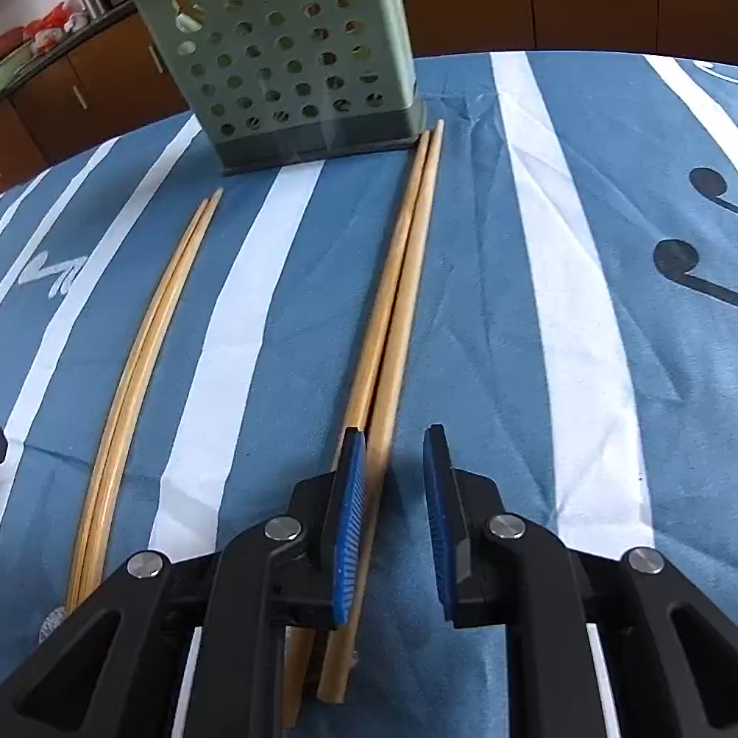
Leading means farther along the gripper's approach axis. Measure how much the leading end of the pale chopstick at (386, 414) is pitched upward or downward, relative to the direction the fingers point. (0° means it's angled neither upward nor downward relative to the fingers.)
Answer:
Up by 41 degrees.
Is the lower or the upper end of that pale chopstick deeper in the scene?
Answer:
Upper.
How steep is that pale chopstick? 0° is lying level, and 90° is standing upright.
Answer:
1 degree.
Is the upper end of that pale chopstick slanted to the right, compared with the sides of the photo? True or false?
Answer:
True.
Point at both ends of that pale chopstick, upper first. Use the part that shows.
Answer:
(436, 120) and (334, 703)
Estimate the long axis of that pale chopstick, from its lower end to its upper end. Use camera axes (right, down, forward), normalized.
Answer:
[0.18, -0.86, 0.47]
